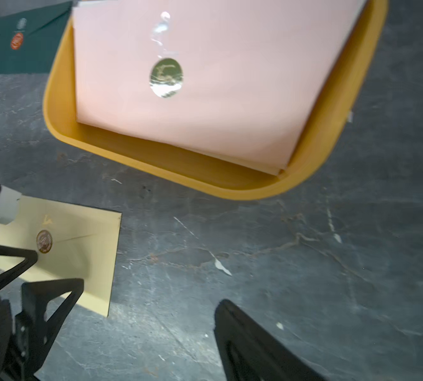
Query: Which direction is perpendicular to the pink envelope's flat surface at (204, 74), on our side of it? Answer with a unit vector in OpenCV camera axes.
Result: (-0.21, 0.35, -0.91)
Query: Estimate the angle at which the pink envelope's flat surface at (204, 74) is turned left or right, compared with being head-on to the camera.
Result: 14° left
